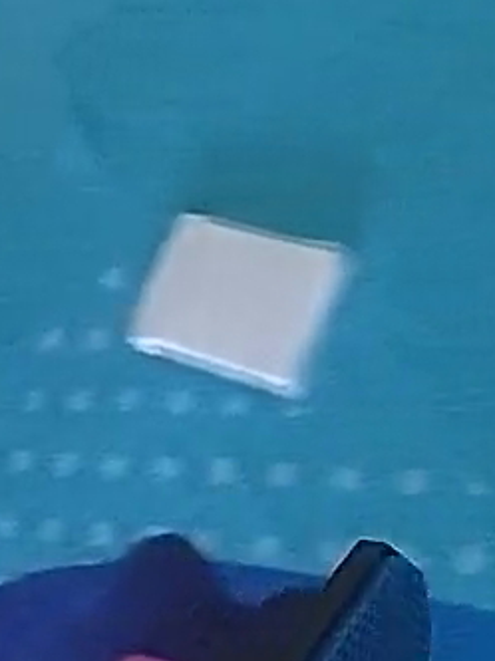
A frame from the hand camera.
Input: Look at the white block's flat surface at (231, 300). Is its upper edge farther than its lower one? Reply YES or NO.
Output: YES
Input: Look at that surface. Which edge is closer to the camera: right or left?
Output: The right edge.
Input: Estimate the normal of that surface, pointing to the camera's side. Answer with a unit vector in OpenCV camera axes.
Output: [-0.55, -0.36, -0.76]
